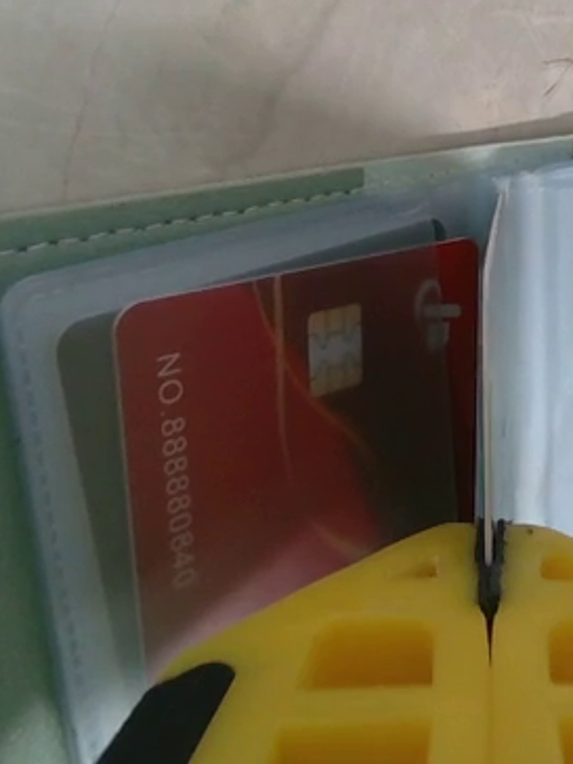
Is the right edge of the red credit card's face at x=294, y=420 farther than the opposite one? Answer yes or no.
yes
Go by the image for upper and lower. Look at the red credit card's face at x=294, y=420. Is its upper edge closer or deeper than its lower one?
closer
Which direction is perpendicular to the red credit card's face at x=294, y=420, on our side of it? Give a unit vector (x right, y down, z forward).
x=0.49, y=0.27, z=-0.83
